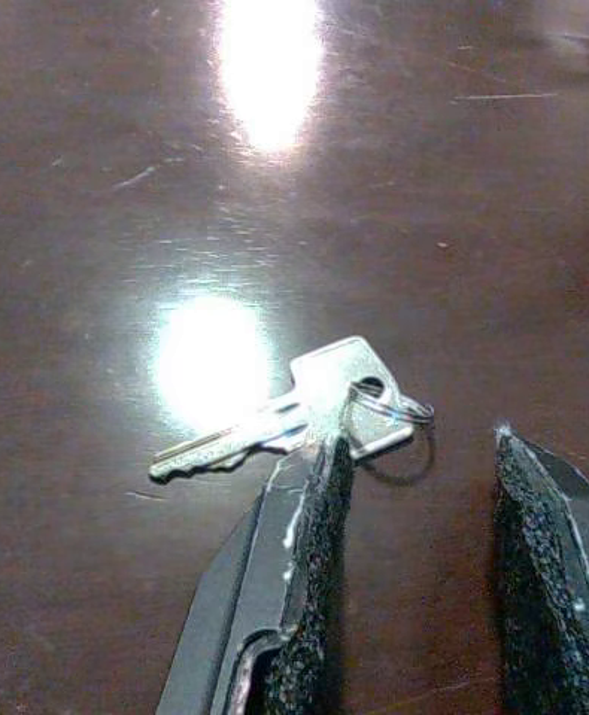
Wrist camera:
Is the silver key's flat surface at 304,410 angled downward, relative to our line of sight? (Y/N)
N
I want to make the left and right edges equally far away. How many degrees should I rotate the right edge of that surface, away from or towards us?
turn it 3° towards us
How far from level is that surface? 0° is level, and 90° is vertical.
1°
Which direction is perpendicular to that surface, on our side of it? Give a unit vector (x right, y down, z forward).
[0.03, -0.55, -0.83]
